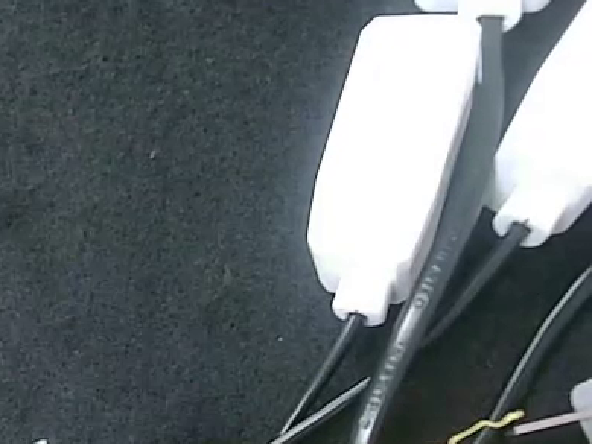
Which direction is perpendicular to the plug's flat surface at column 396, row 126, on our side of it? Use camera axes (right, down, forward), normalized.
(-0.01, -0.35, -0.94)
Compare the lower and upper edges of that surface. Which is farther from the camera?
The upper edge
